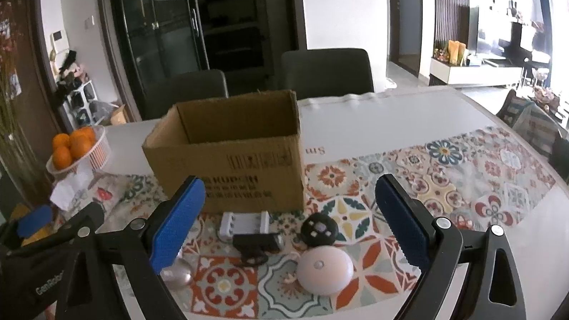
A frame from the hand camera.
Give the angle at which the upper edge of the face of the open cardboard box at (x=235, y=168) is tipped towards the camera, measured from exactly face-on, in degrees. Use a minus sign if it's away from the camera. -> 44
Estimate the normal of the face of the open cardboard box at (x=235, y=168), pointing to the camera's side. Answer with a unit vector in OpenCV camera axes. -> x=0.00, y=0.66, z=-0.75
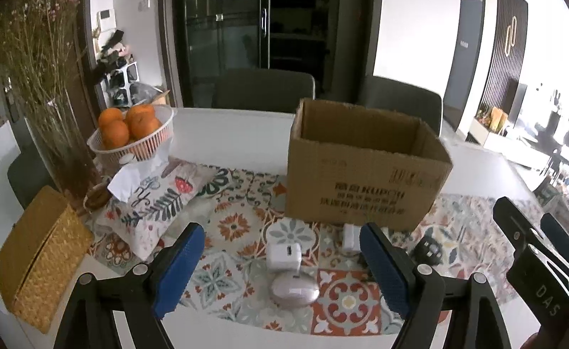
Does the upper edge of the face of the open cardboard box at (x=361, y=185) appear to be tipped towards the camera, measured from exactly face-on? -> Yes
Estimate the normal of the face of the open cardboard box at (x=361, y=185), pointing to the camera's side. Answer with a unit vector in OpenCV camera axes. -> x=-0.20, y=0.64, z=-0.74
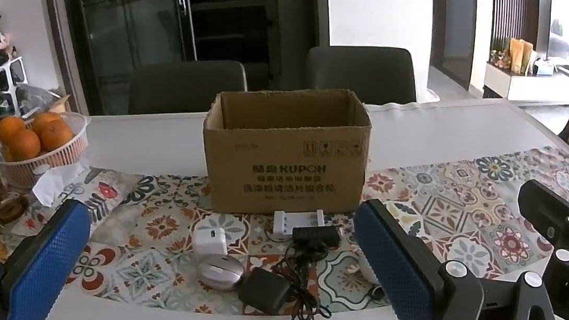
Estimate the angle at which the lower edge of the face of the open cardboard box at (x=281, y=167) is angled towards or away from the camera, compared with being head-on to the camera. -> 35° away from the camera
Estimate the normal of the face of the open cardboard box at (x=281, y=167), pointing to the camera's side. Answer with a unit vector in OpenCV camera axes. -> x=-0.01, y=0.55, z=-0.83
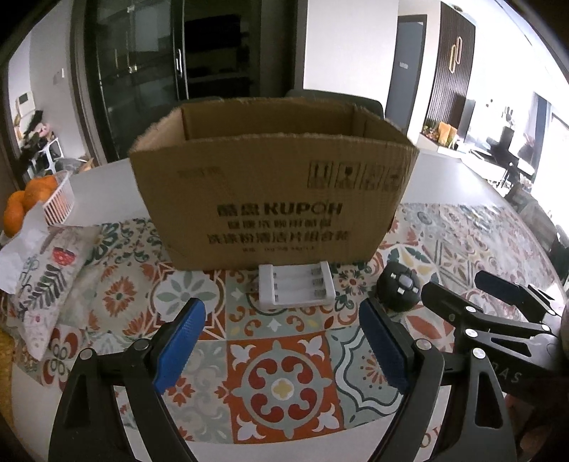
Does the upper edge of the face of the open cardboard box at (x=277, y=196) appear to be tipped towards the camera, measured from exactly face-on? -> Yes
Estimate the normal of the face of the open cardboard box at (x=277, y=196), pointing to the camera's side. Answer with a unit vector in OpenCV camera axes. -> x=0.08, y=0.71, z=-0.70
